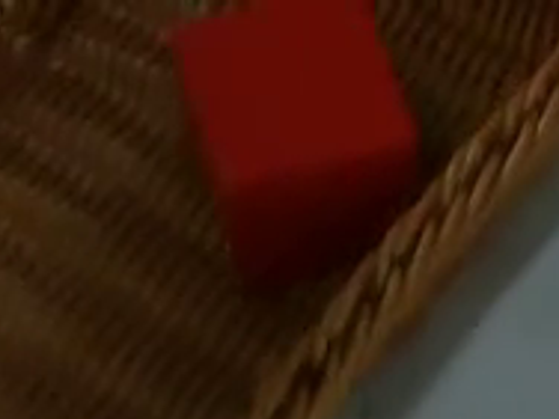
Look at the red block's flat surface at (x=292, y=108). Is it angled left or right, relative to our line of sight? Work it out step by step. Normal (right, down, forward): x=-0.19, y=-0.57, z=-0.80
Result: Left.
